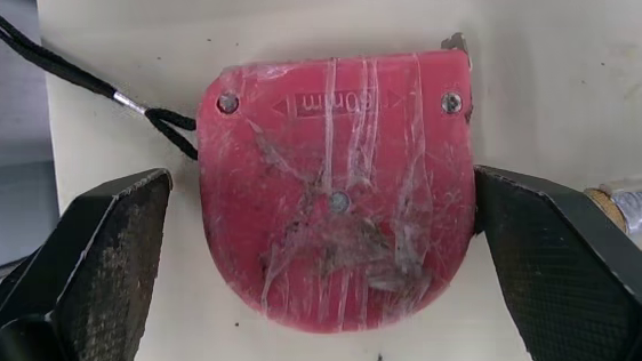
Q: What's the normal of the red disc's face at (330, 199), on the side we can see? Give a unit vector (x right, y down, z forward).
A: (0.08, 0.04, -1.00)
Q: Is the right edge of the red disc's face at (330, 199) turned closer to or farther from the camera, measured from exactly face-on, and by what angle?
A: 6° farther from the camera
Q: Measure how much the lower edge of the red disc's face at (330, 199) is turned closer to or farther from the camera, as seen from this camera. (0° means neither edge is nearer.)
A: 5° farther from the camera
